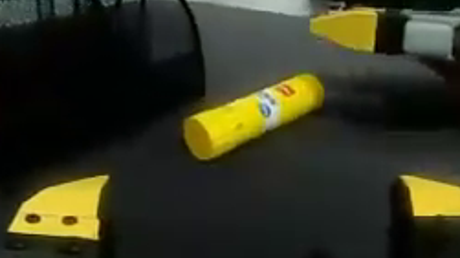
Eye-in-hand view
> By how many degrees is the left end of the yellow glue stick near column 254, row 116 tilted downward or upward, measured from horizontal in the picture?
Down by 23 degrees.
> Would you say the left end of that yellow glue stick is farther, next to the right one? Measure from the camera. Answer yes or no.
No.
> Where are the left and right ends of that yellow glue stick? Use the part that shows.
column 186, row 144 and column 321, row 85
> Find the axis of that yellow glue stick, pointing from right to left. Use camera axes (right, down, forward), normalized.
(-0.76, 0.33, -0.57)
